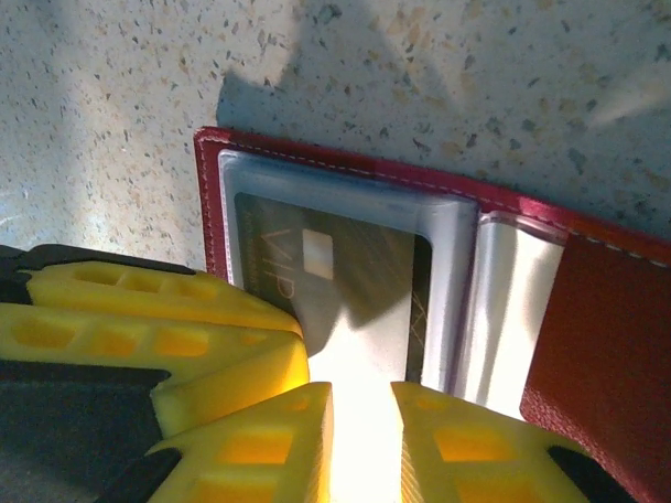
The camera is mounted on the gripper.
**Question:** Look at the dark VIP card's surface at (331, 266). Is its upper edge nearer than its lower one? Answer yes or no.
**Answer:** Yes.

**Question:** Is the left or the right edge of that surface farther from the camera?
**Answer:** The left edge.

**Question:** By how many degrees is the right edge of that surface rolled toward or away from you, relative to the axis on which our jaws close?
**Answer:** Toward me by 34 degrees.

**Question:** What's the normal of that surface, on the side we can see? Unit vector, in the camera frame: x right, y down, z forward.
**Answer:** [-0.59, 0.37, -0.72]

